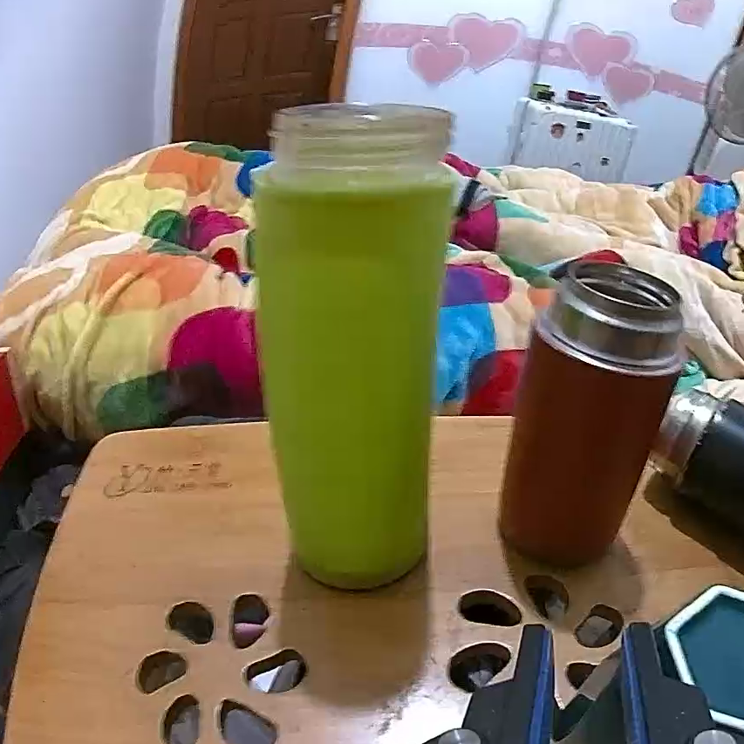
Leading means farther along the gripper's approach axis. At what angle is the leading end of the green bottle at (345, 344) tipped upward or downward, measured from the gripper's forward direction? 63° downward
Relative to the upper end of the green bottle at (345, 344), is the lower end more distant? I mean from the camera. yes
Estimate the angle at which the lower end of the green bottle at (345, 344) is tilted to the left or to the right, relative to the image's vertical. 2° to the left
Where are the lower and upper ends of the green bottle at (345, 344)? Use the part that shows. (355, 588) and (372, 104)
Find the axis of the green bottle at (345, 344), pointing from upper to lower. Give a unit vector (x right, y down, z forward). (-0.02, 0.86, 0.51)
